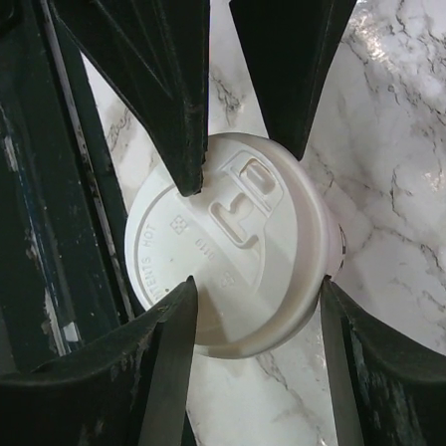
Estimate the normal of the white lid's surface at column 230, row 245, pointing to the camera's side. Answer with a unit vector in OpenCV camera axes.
(-0.48, -0.08, -0.88)
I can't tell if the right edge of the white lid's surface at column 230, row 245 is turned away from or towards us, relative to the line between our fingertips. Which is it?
Towards us.
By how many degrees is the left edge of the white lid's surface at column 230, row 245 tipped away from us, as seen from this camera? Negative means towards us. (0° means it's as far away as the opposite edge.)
27
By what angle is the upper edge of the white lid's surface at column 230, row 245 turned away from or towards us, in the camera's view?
Away from us by 2°.
